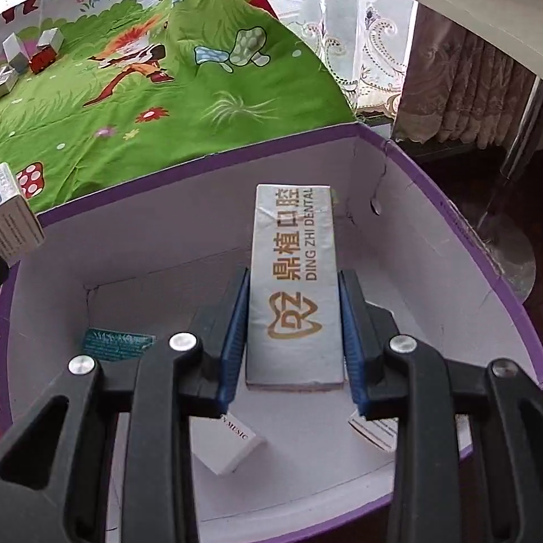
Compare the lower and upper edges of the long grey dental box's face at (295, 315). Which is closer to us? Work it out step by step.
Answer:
Normal (right, down, forward): (-0.04, -0.50, -0.87)
Result: Lower
